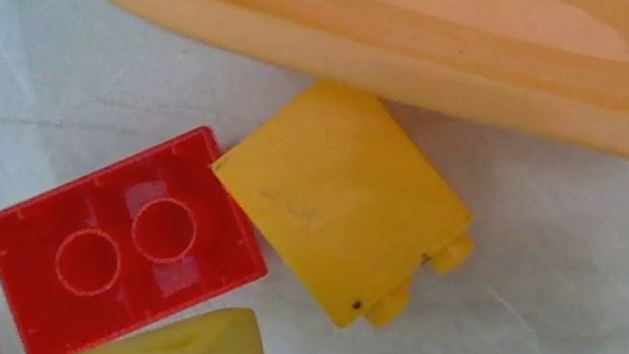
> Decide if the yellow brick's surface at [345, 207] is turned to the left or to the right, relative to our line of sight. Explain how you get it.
Normal (right, down, forward): [-0.19, 0.06, -0.98]
Result: left
